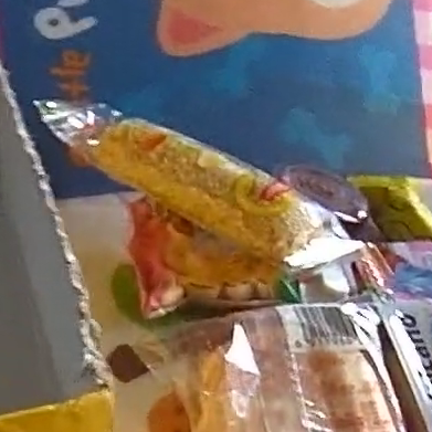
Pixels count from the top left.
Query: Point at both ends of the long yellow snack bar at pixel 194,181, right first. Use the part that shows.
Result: 350,264 and 34,108
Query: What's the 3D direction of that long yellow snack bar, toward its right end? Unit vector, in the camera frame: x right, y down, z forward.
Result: (0.82, 0.43, -0.37)
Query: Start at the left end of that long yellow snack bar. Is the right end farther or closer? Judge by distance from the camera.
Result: closer
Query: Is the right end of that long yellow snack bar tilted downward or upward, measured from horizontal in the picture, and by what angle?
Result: down by 26°
